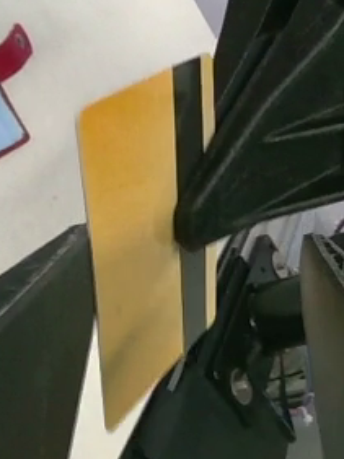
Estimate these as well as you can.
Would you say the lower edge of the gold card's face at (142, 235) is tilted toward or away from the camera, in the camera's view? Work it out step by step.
Normal (right, down, forward): x=0.79, y=0.25, z=-0.56
Result: away from the camera

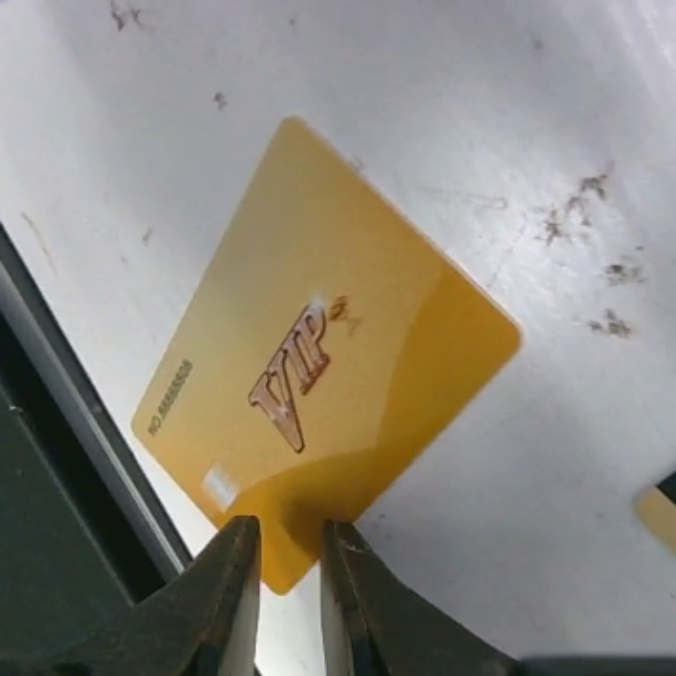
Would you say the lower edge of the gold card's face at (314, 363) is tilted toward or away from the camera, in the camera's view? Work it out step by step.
Normal (right, down, forward): x=-0.55, y=0.26, z=-0.79
Result: away from the camera

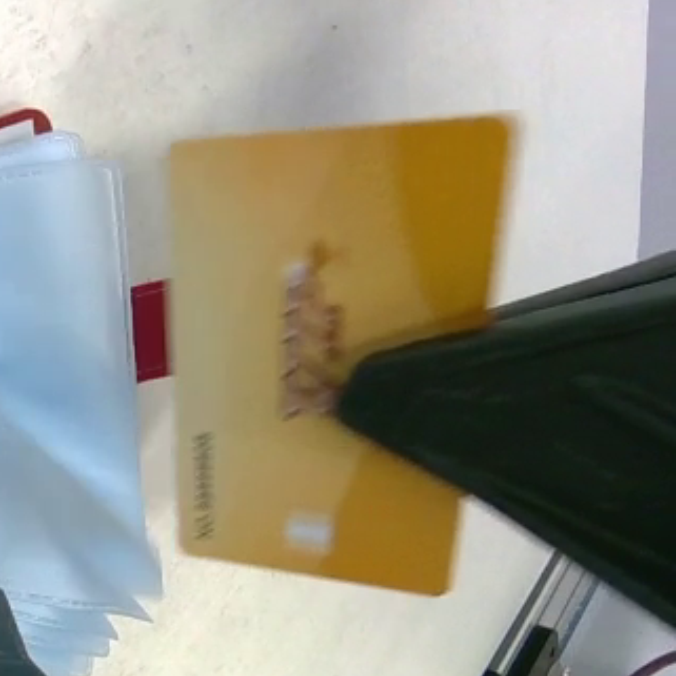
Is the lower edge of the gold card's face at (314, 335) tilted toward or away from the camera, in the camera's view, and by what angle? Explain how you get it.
Normal (right, down, forward): x=-0.09, y=0.29, z=-0.95
Result: away from the camera by 17 degrees

